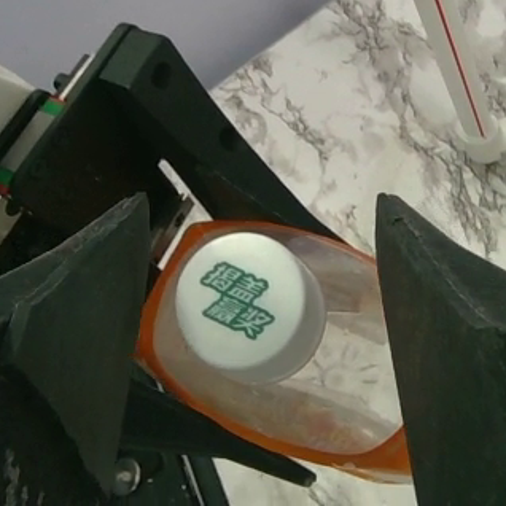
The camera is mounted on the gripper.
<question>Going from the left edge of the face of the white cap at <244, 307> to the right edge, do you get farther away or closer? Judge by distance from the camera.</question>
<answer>Closer.</answer>
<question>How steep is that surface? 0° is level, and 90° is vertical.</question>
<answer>26 degrees.</answer>
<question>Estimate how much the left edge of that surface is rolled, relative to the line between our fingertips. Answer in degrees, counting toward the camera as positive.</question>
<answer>-6</answer>
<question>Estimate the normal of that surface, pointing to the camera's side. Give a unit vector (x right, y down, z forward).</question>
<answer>[-0.17, -0.03, -0.99]</answer>
